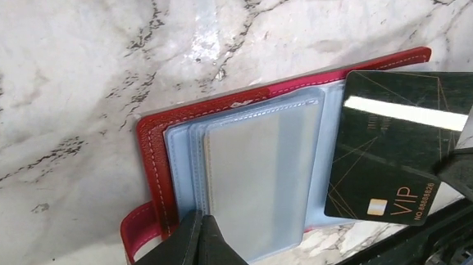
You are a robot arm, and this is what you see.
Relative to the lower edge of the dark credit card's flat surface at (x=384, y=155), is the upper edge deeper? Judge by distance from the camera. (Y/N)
N

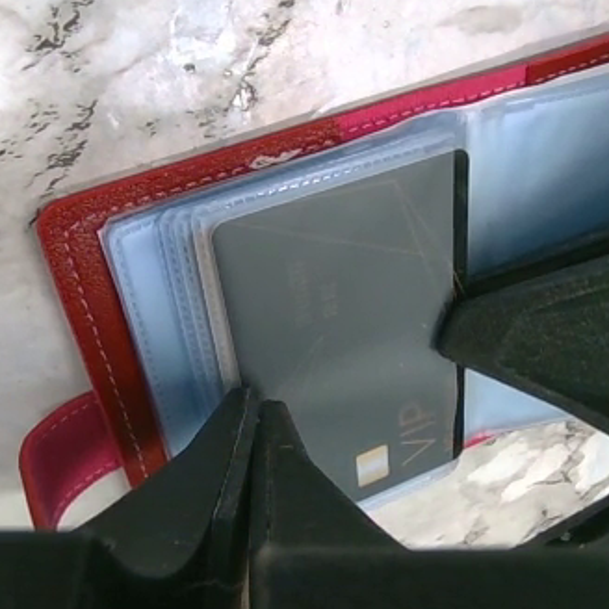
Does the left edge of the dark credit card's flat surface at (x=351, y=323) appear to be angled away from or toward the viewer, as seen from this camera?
toward

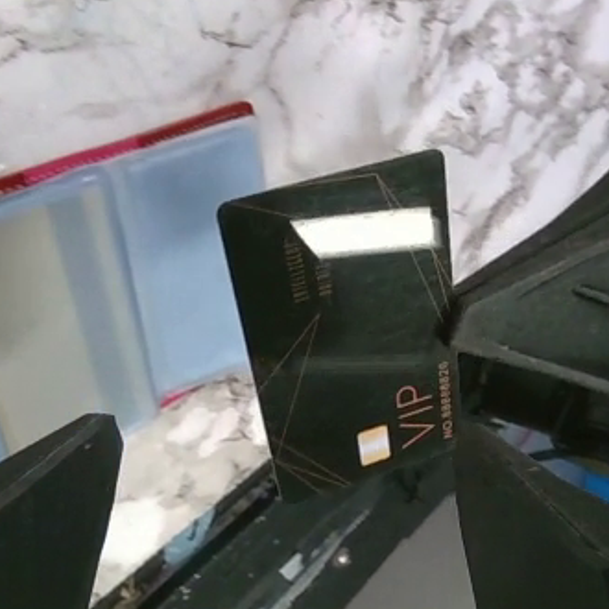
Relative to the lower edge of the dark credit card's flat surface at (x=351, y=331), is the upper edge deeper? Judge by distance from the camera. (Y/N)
N

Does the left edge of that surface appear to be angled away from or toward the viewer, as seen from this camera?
toward

